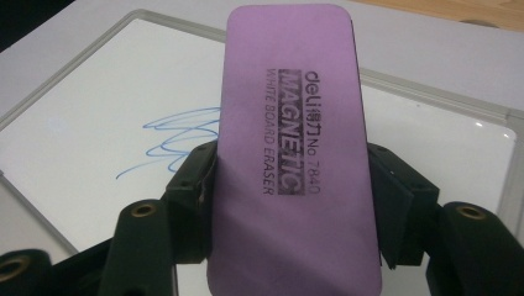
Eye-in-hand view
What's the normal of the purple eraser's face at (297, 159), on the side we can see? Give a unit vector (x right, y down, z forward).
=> (-0.05, -0.28, -0.96)
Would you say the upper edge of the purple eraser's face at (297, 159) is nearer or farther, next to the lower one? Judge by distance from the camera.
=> farther
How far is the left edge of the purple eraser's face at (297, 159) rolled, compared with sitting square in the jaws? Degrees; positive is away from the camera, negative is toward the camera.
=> 3
